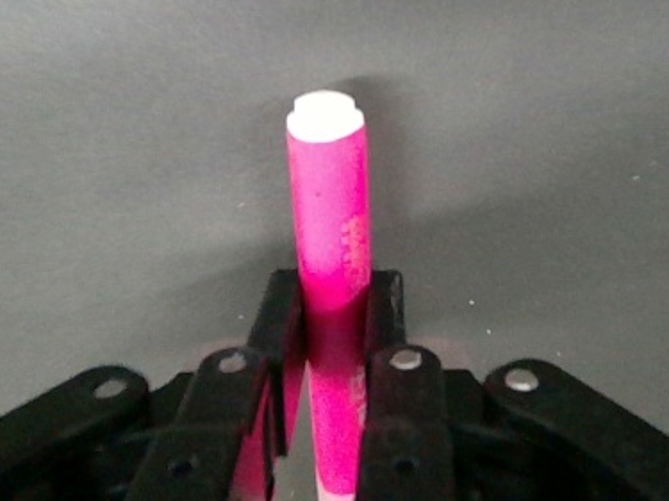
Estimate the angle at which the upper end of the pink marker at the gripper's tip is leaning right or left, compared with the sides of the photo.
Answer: 2 degrees left
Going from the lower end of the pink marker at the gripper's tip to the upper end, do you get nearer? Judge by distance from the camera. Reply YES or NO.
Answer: YES
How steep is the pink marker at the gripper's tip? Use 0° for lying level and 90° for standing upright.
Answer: 0 degrees
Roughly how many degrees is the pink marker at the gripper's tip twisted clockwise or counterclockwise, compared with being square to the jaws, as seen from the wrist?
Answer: 0 degrees
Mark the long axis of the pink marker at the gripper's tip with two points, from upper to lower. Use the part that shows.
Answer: [325, 91] and [342, 499]
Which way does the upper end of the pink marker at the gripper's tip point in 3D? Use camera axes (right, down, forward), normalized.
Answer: (-0.04, -0.85, -0.53)
